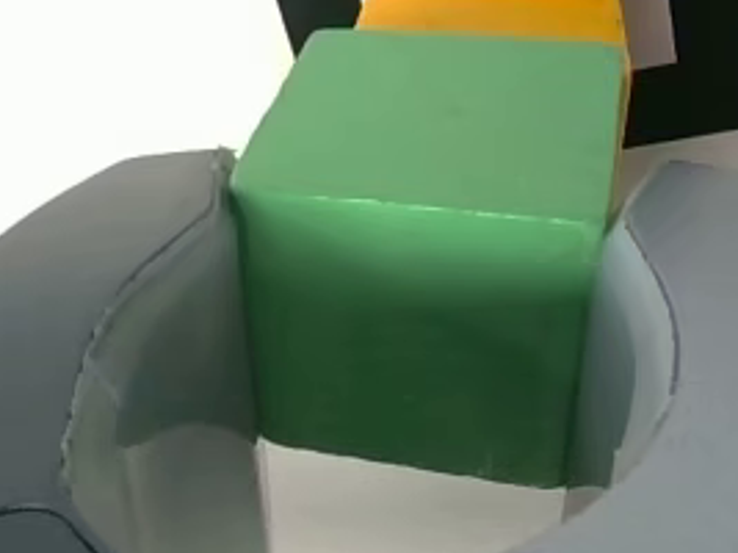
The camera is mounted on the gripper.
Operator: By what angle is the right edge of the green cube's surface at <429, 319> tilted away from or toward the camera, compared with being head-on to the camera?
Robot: 13° toward
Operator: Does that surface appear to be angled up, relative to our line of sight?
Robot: No
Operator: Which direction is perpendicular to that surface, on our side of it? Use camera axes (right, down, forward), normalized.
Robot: [-0.23, 0.51, -0.83]
